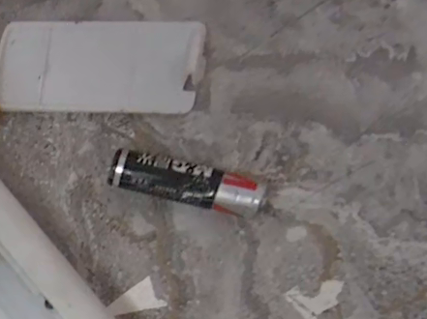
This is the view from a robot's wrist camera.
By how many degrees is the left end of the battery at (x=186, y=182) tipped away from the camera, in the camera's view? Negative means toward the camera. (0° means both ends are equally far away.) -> 0
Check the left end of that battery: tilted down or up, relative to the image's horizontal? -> Up.
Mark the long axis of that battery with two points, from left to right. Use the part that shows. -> (x=112, y=165) and (x=266, y=200)
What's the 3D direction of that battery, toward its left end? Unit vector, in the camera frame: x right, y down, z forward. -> (-0.96, -0.28, -0.03)
